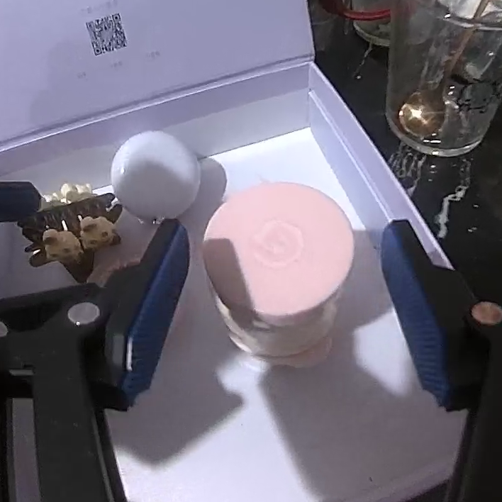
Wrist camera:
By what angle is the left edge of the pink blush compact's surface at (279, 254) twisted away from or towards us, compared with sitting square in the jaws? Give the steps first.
Normal (right, down, forward): x=-0.14, y=-0.41, z=-0.90
Line between the fingertips: x=1.00, y=0.01, z=-0.07
Result: Away from us by 5 deg
